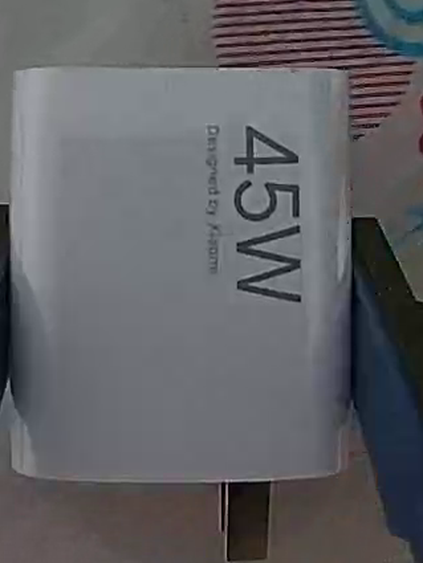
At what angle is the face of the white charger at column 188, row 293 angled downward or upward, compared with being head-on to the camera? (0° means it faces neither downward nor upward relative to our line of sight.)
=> Downward by 4 degrees.
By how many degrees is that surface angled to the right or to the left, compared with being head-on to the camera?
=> To the right by 1 degree.
